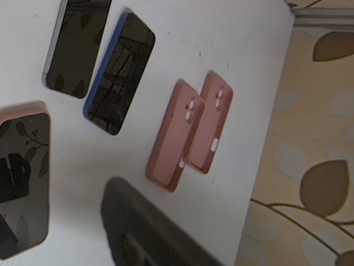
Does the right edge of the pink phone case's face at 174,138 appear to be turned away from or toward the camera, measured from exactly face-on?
away from the camera

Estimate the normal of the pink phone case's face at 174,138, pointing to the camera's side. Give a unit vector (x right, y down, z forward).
[0.86, 0.26, -0.43]

